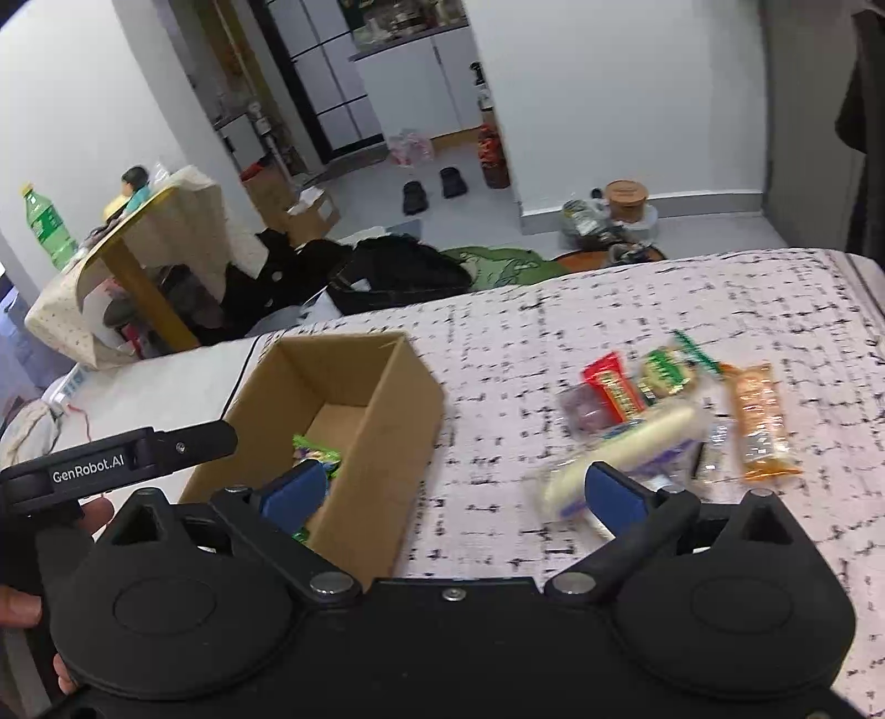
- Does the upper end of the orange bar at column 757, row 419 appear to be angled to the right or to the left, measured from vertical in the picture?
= to the left
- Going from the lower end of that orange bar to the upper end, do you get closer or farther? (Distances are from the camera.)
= farther
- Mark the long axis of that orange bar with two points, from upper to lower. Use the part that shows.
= column 742, row 354 and column 768, row 485
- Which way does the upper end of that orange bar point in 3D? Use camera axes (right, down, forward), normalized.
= (0.19, -0.79, 0.58)
